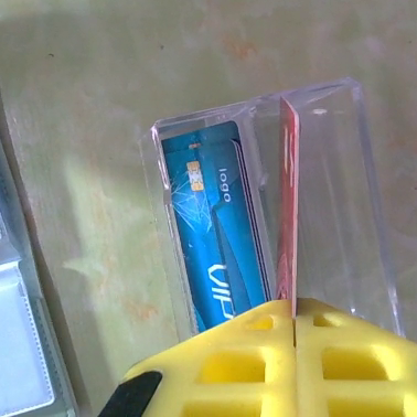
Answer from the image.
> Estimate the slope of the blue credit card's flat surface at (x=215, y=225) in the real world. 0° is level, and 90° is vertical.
32 degrees.
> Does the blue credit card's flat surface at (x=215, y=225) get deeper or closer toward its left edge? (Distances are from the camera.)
Deeper.
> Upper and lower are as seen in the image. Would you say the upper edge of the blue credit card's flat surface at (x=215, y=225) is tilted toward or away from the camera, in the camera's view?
Toward.
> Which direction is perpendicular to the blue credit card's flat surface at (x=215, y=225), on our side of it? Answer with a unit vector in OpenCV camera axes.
[-0.63, 0.15, -0.76]
